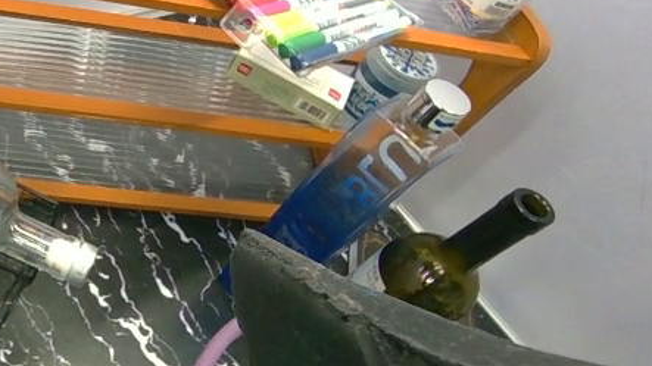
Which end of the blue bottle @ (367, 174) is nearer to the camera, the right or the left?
the right end
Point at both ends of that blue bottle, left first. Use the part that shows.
(284, 253) and (458, 87)
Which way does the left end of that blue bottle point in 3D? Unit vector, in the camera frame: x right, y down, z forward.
x=-0.55, y=0.60, z=0.58
